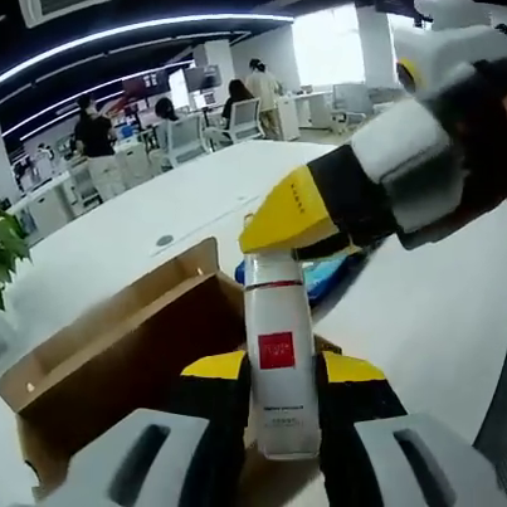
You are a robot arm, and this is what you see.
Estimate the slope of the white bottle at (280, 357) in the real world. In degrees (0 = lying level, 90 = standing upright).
31°
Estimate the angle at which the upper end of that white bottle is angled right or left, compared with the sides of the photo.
5° left
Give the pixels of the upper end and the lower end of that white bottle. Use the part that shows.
(272, 251) and (291, 460)
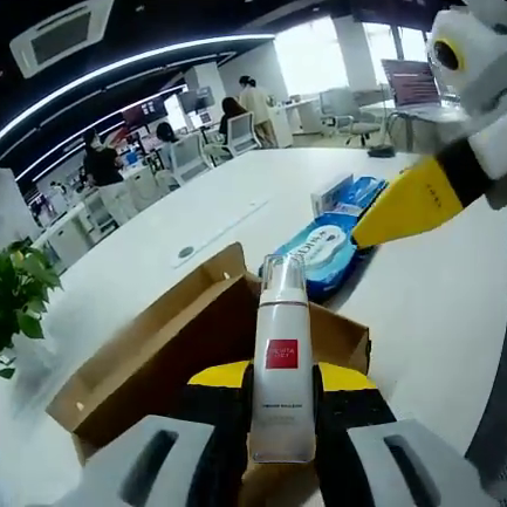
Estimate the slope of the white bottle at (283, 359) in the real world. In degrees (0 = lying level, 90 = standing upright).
12°
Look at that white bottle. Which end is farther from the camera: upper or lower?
Upper
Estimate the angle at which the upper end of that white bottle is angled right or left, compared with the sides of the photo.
0°
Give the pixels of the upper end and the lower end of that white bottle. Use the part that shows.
(283, 254) and (283, 462)
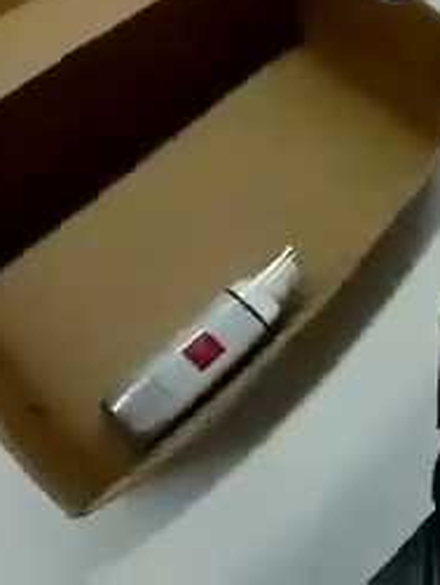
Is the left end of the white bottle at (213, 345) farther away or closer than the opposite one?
Closer
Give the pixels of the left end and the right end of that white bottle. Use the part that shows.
(124, 428) and (297, 255)
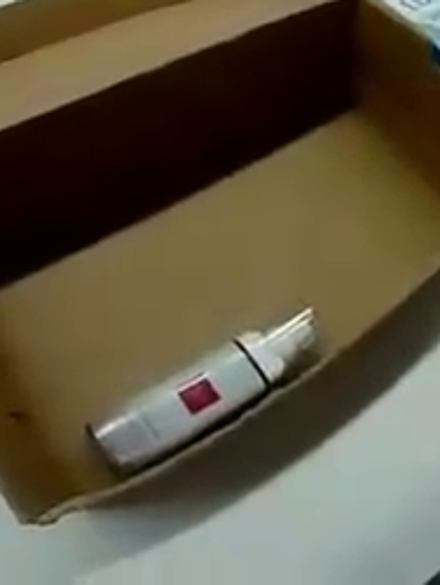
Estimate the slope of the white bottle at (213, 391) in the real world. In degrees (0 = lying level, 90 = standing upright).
3°
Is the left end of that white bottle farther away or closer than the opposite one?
Closer
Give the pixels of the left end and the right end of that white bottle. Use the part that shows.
(102, 452) and (318, 320)
